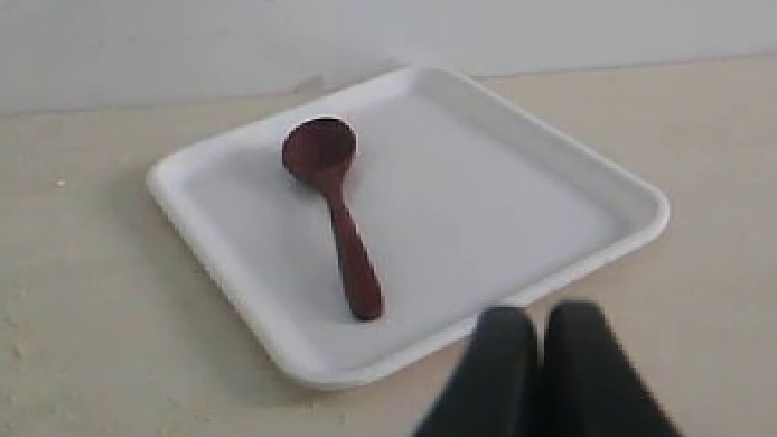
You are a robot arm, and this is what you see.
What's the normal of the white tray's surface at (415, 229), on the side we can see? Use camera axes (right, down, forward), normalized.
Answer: (-0.16, -0.84, -0.51)
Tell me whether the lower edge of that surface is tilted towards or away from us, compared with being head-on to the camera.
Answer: Towards.
